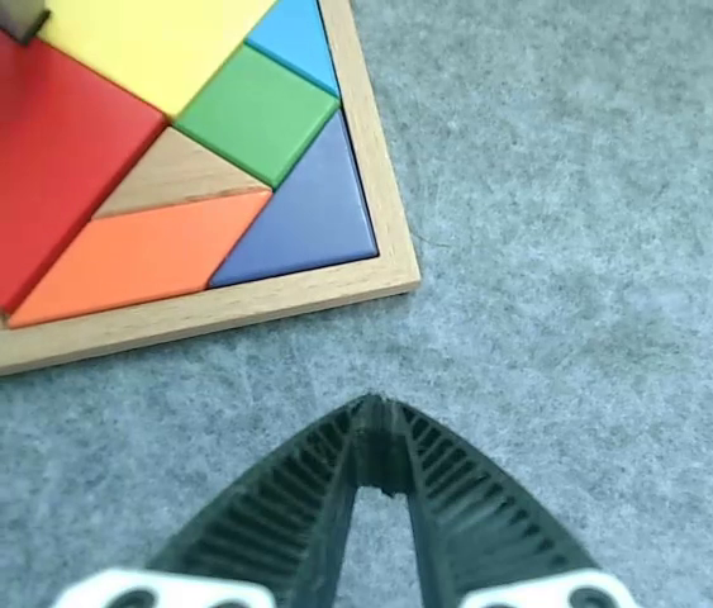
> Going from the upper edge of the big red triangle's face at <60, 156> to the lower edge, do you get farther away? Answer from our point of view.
no
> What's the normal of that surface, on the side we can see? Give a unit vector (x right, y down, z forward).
[0.01, -0.26, -0.97]
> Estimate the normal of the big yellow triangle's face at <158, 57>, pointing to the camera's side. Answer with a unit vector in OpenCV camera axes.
[0.01, -0.29, -0.96]
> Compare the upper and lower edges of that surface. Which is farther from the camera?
upper
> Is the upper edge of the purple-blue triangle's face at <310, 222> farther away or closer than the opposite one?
farther away
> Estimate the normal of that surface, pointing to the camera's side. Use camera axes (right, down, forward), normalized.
[0.02, -0.23, -0.97]
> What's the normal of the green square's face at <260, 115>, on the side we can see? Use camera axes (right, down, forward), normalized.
[0.01, -0.27, -0.96]
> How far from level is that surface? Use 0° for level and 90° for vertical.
1°
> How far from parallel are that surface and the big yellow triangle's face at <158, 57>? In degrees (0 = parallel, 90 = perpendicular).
2°
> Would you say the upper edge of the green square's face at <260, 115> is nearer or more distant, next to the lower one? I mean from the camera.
more distant
